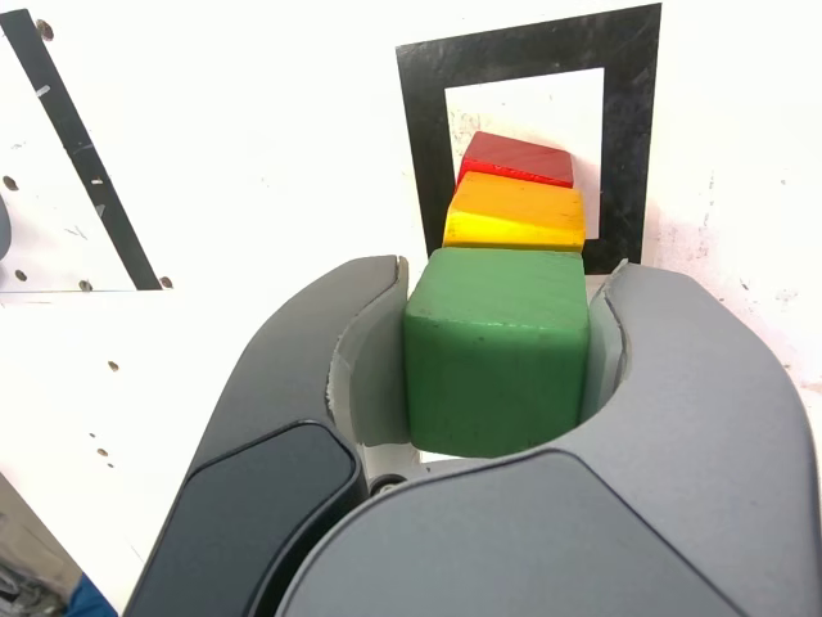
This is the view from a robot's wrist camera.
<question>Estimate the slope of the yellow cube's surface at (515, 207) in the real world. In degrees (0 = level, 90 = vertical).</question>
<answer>87°</answer>
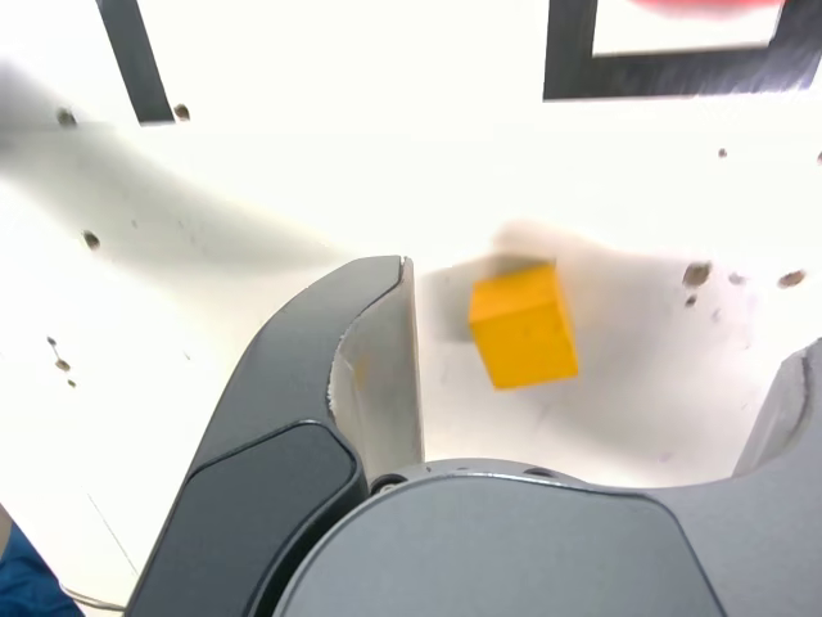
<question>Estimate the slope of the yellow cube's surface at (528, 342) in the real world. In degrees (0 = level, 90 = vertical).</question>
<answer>1°</answer>
